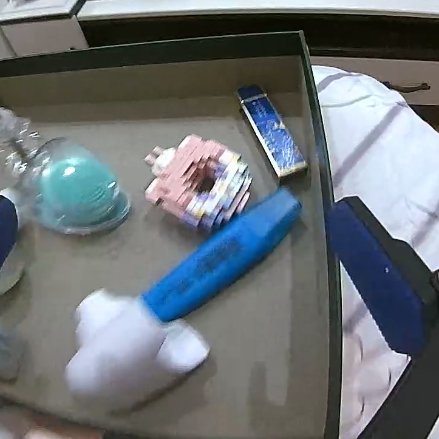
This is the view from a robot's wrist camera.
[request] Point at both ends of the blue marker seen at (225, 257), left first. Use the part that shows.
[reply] (152, 312) and (294, 196)
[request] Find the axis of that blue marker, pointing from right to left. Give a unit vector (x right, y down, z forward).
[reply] [-0.76, 0.63, -0.15]
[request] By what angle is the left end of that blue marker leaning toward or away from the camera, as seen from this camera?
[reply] toward by 6 degrees
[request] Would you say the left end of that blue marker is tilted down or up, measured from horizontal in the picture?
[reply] down
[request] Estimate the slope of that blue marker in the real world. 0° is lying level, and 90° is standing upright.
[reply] 2 degrees
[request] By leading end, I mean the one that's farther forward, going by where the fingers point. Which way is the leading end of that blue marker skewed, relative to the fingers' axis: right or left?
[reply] right
